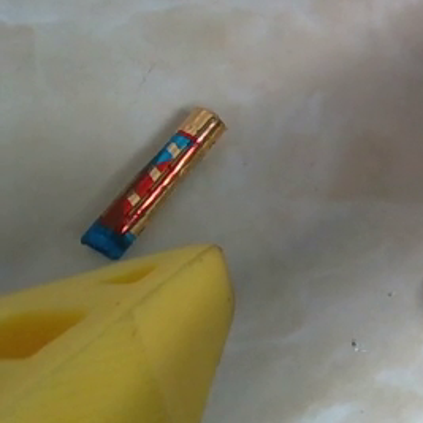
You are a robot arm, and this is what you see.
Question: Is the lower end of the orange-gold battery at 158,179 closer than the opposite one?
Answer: Yes

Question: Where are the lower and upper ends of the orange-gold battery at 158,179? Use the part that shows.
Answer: 96,250 and 215,115

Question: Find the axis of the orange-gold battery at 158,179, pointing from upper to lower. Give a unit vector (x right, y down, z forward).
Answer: [-0.58, 0.79, -0.20]

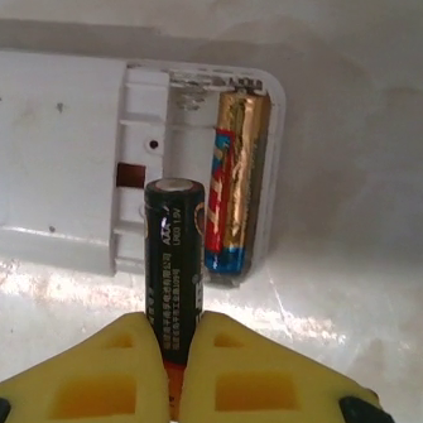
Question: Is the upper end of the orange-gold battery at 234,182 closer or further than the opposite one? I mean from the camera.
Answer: Closer

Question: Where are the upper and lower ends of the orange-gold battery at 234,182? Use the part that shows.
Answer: 245,91 and 223,275

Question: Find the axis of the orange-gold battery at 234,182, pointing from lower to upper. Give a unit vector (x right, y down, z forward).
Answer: [0.12, -0.96, -0.26]

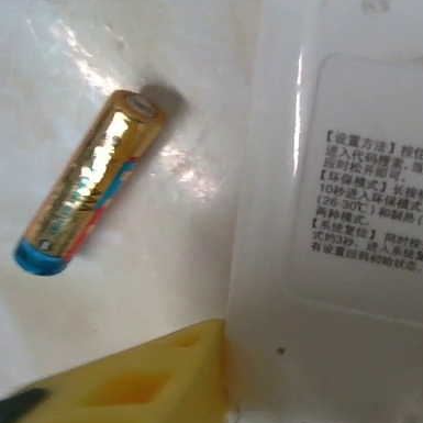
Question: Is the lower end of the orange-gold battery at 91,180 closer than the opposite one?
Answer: No

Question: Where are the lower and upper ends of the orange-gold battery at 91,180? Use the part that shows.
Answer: 31,272 and 144,97

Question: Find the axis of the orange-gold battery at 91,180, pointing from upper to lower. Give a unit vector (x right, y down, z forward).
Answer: [-0.52, 0.73, 0.44]

